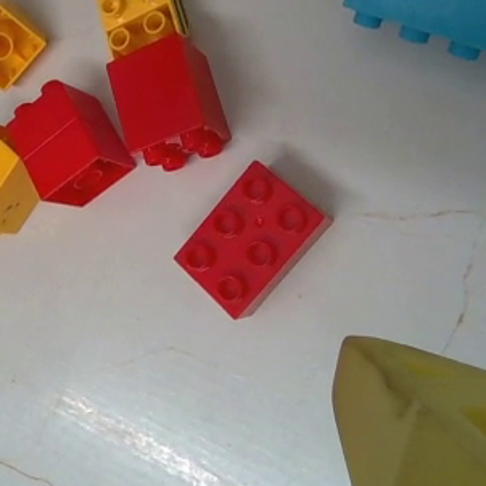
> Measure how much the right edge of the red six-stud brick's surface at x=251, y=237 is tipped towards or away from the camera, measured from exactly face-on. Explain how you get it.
Normal (right, down, forward): (-0.27, -0.04, -0.96)
Result: 15 degrees towards
